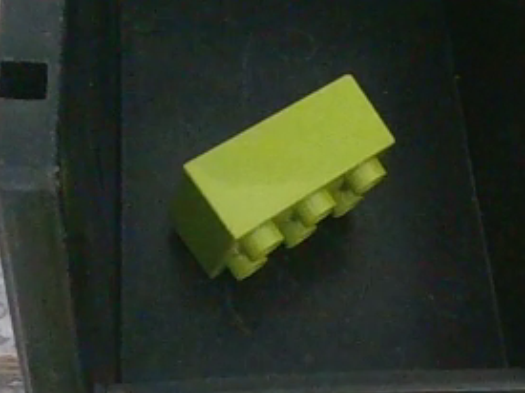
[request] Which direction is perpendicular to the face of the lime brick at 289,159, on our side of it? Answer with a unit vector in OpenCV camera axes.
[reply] x=0.19, y=-0.40, z=-0.90
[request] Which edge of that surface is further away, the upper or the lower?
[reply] the upper edge
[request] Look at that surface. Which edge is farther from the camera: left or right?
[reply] the right edge
